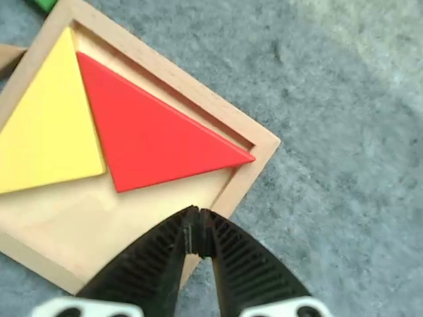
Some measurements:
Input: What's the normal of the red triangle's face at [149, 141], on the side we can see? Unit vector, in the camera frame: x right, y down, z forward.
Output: (0.01, 0.08, -1.00)
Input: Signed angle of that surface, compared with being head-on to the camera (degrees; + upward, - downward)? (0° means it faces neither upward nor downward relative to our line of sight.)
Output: -1
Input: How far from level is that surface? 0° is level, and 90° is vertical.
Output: 2 degrees
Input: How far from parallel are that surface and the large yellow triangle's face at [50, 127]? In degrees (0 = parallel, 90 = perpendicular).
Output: 1 degree
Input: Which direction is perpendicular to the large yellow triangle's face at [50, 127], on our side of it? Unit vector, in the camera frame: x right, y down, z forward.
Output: (0.03, 0.08, -1.00)
